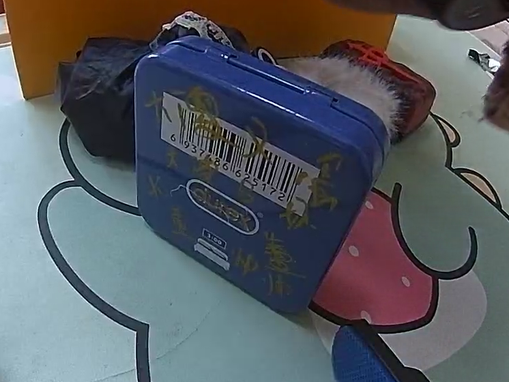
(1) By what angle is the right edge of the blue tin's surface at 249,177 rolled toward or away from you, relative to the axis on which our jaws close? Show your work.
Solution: Normal (right, down, forward): [-0.48, 0.52, -0.71]
Line between the fingertips: [0.97, 0.01, 0.25]
Result: 40 deg toward
